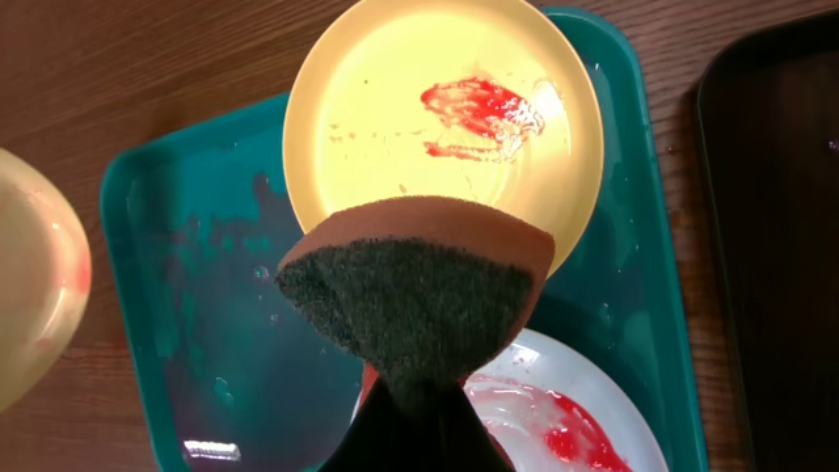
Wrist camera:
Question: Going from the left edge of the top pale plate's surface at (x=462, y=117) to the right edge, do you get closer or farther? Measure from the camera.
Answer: Closer

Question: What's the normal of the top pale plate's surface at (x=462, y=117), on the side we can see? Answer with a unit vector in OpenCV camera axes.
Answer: (-0.33, 0.21, -0.92)

